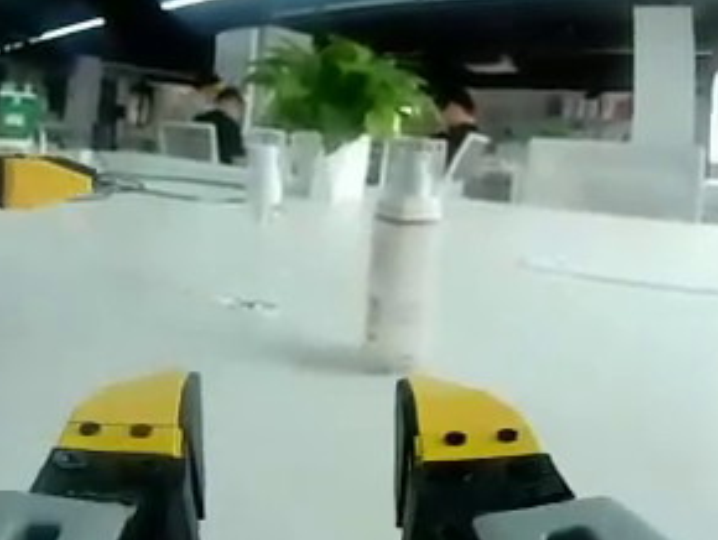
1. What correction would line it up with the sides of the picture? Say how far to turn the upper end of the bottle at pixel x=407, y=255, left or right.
turn it left by 5°
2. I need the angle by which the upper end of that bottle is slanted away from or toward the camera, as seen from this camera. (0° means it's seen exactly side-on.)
toward the camera by 11°
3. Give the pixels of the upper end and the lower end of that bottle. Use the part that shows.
x=415, y=138 and x=394, y=372
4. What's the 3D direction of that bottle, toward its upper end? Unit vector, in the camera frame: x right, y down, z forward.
[0.08, -0.97, -0.21]
